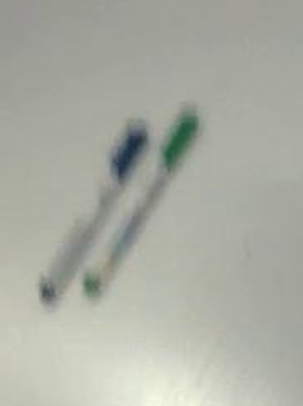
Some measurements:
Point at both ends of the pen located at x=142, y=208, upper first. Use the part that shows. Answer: x=197, y=110 and x=91, y=297
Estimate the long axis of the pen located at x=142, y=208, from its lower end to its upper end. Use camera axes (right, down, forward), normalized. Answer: (0.42, -0.76, 0.50)
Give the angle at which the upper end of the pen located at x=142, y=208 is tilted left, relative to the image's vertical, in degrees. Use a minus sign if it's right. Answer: -30
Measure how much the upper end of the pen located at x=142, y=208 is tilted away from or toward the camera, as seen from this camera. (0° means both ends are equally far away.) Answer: 30 degrees away.
